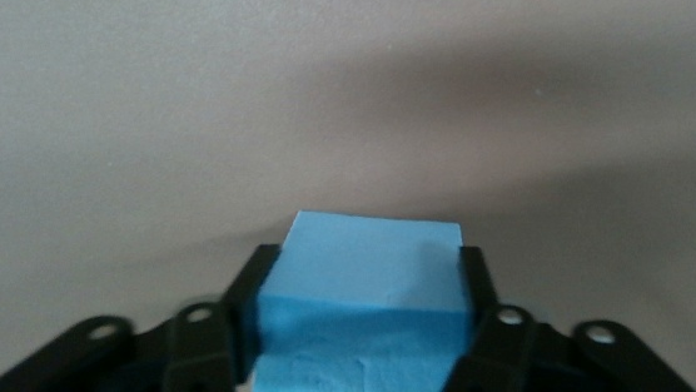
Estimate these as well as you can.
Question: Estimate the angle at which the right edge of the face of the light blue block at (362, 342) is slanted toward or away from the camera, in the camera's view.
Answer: Toward by 7 degrees.

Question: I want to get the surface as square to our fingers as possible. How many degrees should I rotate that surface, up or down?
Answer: Turn it down by 6 degrees.

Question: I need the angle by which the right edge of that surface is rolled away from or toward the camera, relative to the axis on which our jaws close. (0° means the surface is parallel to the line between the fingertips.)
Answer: Toward by 3 degrees.

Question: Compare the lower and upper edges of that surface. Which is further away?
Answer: Lower.

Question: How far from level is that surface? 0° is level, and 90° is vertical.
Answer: 8 degrees.

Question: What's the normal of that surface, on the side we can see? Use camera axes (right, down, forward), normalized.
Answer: [-0.15, 0.22, -0.96]

